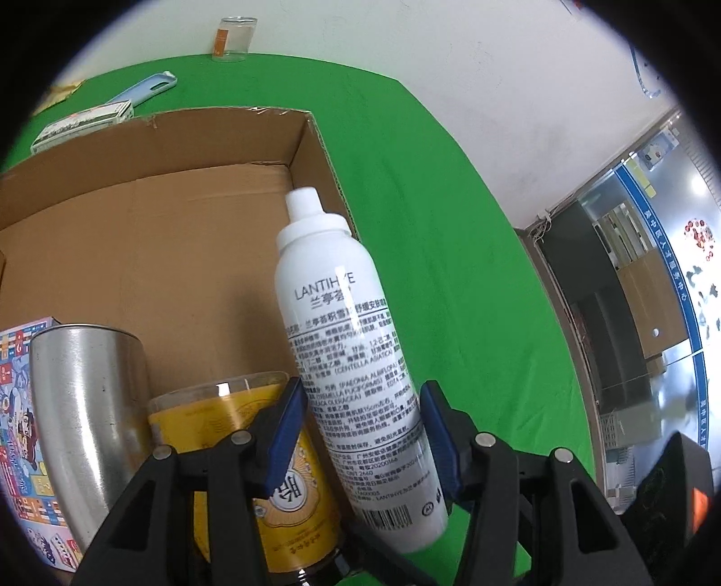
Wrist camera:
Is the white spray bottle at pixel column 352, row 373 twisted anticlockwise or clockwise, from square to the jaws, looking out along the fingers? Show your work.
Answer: Ends: upper column 296, row 188; lower column 416, row 551
Axis, lower to upper (right, down, forward): (-0.31, -0.92, 0.23)
Fingers: (0.00, -0.20, 0.98)
Result: Anticlockwise
